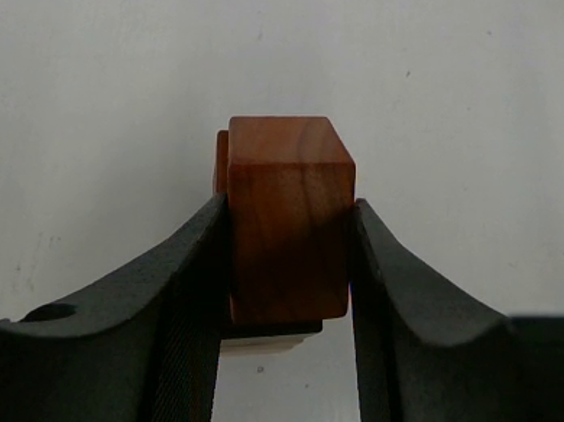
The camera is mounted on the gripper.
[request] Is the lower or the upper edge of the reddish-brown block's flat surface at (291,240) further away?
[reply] lower
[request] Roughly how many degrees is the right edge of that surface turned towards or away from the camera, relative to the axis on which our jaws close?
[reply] 7 degrees away
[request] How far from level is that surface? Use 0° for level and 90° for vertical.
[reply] 40 degrees
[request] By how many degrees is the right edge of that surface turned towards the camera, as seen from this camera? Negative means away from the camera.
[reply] -5
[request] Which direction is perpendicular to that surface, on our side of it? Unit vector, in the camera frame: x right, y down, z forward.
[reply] x=0.06, y=0.41, z=-0.91
